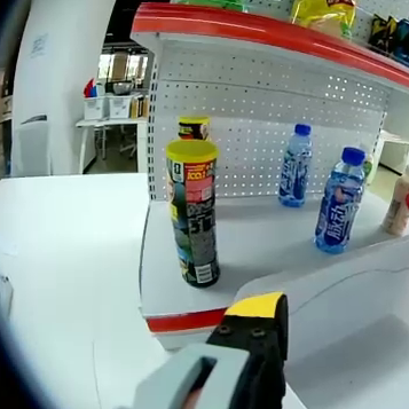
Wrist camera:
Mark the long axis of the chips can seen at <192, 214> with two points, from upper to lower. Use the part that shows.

<191, 140> and <204, 287>

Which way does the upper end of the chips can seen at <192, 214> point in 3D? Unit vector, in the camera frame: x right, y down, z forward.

x=-0.03, y=-0.86, z=-0.50

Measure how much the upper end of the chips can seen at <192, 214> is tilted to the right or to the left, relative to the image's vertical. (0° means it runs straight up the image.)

5 degrees left

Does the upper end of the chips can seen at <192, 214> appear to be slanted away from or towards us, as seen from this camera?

Towards

